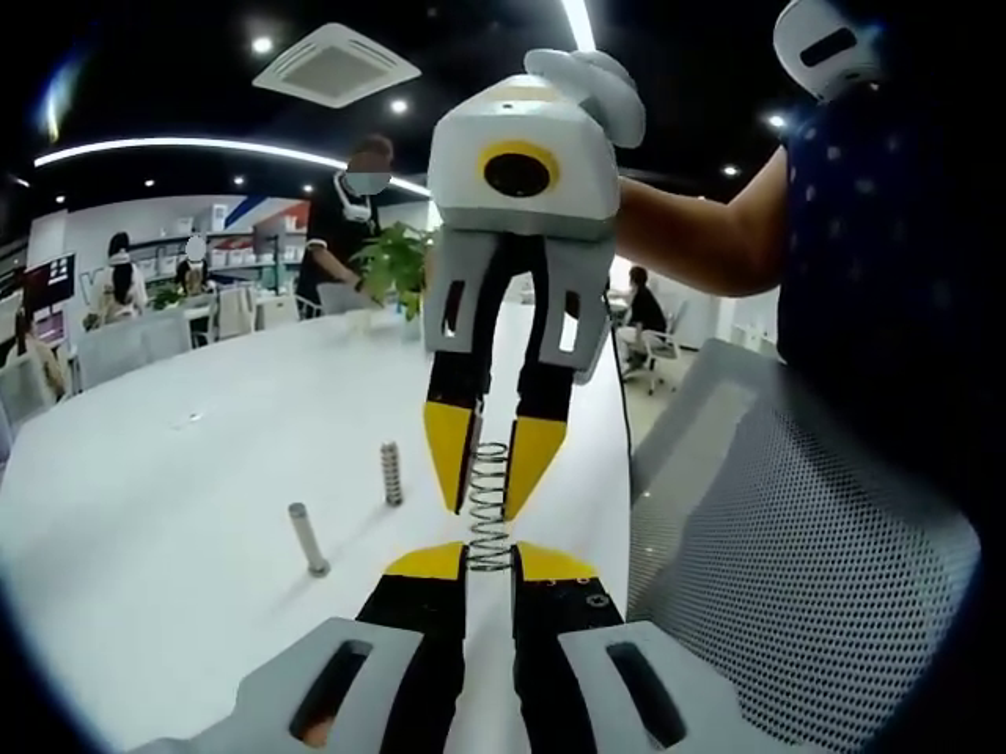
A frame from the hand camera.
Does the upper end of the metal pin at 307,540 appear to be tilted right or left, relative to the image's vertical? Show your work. Ends: upper 294,502; lower 322,576
Result: left
